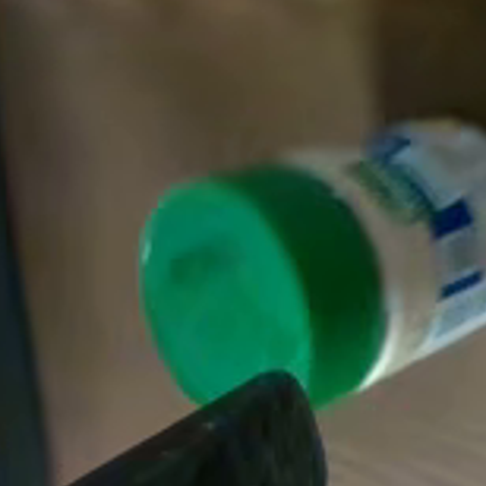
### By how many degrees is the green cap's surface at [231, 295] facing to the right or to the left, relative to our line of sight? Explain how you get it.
Normal (right, down, forward): (-0.79, 0.27, -0.55)
Result: 56 deg left

